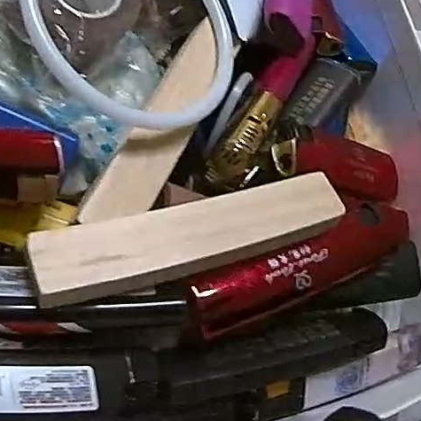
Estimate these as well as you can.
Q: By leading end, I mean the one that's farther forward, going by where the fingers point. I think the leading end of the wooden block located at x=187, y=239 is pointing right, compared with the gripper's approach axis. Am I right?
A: Yes.
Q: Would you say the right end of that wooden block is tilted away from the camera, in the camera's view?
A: Yes.
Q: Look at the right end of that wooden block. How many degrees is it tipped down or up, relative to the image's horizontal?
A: 16° up.
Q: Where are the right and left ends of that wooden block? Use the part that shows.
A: x=338, y=189 and x=32, y=278
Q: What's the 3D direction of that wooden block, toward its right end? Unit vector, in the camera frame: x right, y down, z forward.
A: x=0.86, y=-0.25, z=0.44
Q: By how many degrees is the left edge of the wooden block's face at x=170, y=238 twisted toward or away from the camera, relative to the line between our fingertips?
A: 16° toward.
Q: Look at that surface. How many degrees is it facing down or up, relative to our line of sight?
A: 26° up.
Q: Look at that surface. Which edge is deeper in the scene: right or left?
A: Right.
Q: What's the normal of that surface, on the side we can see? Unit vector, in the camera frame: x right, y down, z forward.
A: x=0.30, y=-0.47, z=-0.83
